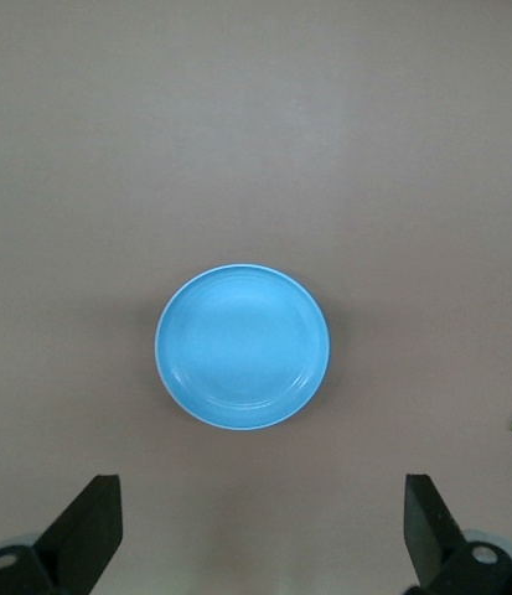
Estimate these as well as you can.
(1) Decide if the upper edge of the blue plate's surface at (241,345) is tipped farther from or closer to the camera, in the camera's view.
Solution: closer to the camera
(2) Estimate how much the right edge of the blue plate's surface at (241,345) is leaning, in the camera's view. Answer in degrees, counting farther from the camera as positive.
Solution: -2
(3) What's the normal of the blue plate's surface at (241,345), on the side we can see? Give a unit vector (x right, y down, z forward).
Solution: [-0.01, 0.17, -0.99]
